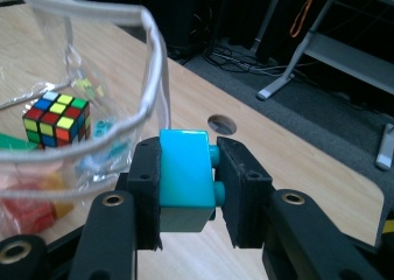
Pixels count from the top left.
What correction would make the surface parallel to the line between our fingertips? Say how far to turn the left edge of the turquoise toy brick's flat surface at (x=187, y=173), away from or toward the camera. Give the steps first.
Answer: Normal (right, down, forward): [0.14, -0.62, -0.77]
Line between the fingertips: [0.99, 0.01, 0.12]
Result: Turn it 2° away from the camera
